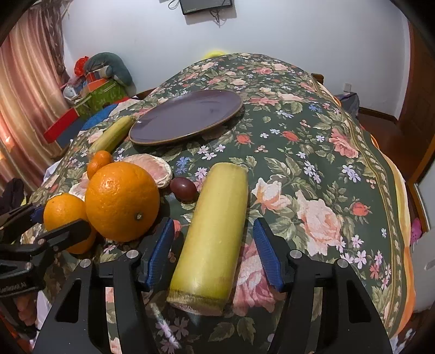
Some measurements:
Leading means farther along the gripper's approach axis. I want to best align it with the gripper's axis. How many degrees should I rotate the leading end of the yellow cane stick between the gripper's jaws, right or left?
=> Turn it 13 deg left
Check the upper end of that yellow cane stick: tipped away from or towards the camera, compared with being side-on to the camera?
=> Away from the camera
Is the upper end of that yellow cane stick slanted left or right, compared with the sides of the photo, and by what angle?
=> 12 deg right
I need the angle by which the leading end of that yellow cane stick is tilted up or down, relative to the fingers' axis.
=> 34 deg up
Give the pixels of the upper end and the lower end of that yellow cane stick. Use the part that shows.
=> [228, 162] and [195, 314]
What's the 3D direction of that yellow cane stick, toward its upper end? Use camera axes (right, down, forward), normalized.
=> (0.17, -0.72, 0.67)
